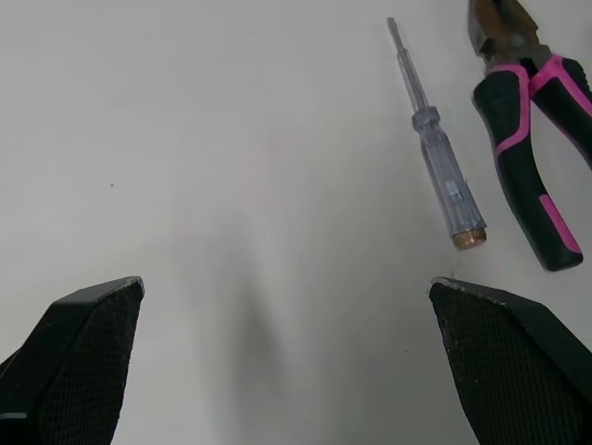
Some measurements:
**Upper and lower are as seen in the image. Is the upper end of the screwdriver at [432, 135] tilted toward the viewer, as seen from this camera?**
no

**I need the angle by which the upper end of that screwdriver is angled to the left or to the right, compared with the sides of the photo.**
20 degrees to the left

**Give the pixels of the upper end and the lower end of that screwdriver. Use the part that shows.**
[388, 18] and [472, 246]

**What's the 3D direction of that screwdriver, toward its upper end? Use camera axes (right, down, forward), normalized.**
[-0.17, -0.88, 0.44]

